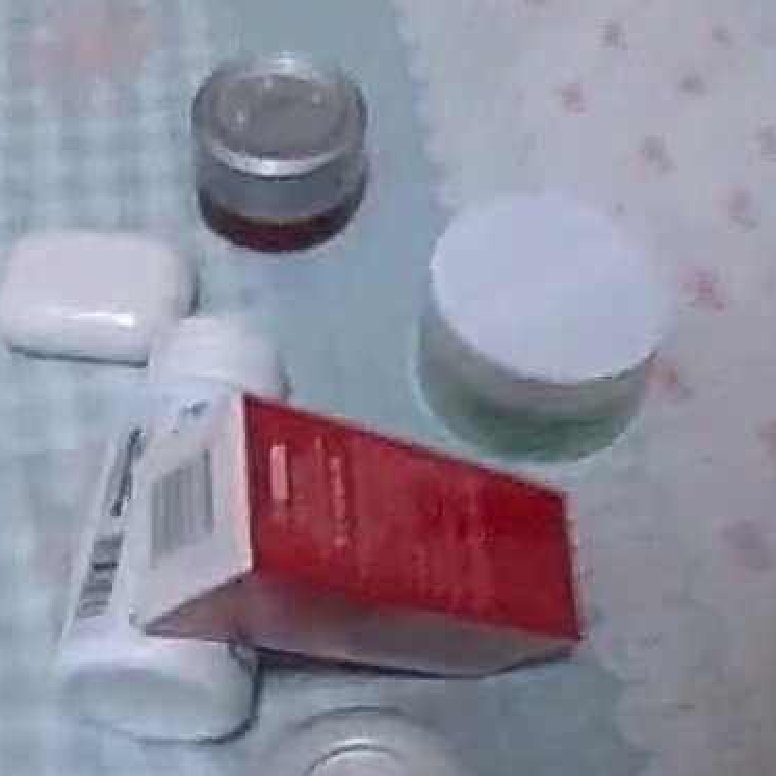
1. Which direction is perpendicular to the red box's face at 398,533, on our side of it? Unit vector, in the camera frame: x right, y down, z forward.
(0.61, -0.37, -0.70)
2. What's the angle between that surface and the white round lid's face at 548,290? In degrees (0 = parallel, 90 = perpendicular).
35 degrees.
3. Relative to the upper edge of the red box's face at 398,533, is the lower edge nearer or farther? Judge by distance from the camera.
Nearer.
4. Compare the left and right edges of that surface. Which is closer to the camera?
Left.
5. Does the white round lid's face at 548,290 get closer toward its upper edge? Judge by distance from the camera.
No.
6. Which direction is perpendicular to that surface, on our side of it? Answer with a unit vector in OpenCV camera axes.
(0.05, -0.59, -0.80)
